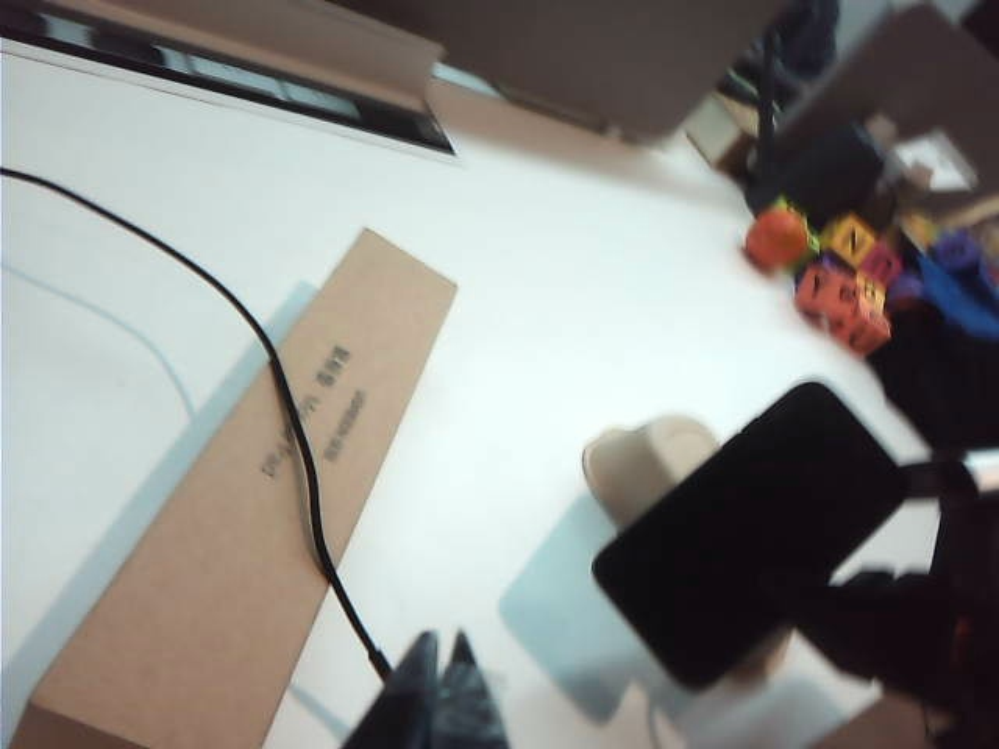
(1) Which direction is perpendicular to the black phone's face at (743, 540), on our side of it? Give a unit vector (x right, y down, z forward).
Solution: (0.05, -0.31, -0.95)
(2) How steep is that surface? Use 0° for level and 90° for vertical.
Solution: 38°
